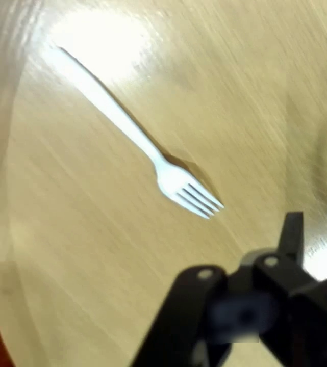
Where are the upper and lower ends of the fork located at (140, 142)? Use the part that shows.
(55, 48) and (210, 218)
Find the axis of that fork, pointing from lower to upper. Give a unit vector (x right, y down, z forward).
x=-0.64, y=-0.77, z=0.04
